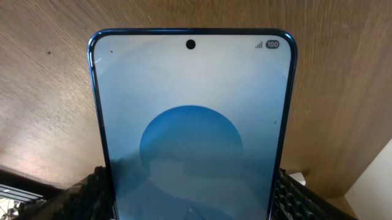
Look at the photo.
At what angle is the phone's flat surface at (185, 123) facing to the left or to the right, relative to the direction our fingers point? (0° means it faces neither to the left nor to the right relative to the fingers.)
3° left
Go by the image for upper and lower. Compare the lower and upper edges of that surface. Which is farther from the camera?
Lower
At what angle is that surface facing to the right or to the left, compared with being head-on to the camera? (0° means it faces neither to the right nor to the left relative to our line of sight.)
6° left
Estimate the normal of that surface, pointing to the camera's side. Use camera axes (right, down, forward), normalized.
[-0.05, 0.28, -0.96]
